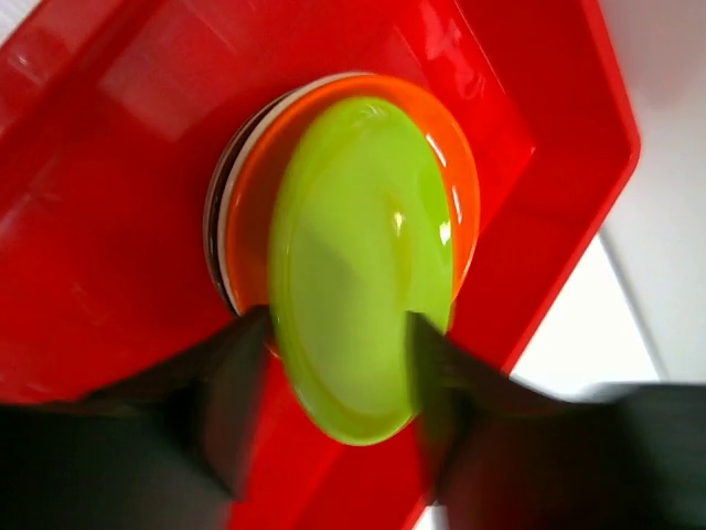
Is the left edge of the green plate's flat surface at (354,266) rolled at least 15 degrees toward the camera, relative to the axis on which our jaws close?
Yes.
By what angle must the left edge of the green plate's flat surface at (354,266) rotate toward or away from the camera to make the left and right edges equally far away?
Turn it away from the camera by 39 degrees.
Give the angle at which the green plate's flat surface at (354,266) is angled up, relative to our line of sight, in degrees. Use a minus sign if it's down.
-3
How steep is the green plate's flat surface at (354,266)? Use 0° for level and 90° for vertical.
13 degrees.
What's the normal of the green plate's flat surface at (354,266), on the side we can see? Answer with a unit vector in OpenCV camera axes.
x=0.63, y=0.04, z=-0.78
